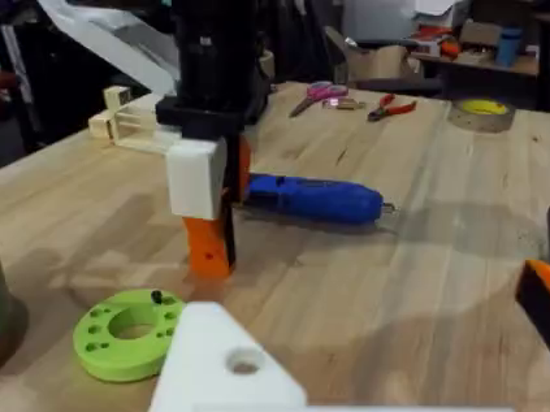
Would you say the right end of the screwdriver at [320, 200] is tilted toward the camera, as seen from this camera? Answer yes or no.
Yes.
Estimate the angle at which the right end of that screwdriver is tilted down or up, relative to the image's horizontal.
8 deg down.
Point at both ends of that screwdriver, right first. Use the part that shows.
[394, 210] and [246, 190]
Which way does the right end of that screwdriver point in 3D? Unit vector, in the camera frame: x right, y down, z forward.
(0.95, 0.13, -0.30)
